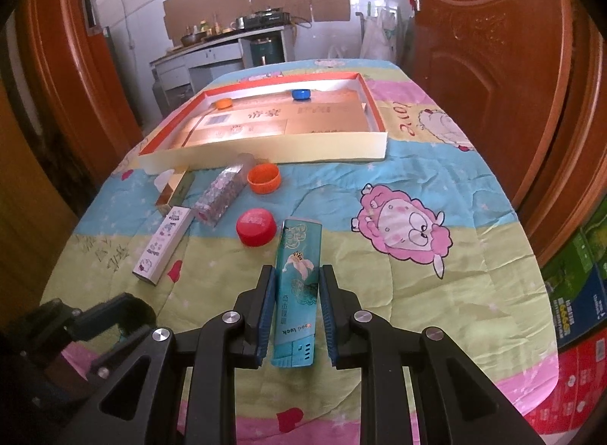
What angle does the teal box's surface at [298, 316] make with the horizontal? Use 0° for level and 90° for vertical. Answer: 32 deg.
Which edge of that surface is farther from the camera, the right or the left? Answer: Right.
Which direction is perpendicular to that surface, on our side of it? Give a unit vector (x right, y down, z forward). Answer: [0.23, -0.22, -0.95]
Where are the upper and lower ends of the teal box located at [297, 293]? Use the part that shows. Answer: [301, 218] and [292, 368]
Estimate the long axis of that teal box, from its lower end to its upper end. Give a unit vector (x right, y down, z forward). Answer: [0.05, -0.96, 0.28]
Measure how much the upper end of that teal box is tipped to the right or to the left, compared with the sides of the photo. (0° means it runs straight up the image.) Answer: Right by 3 deg.
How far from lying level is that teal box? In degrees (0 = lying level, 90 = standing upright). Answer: 23 deg.
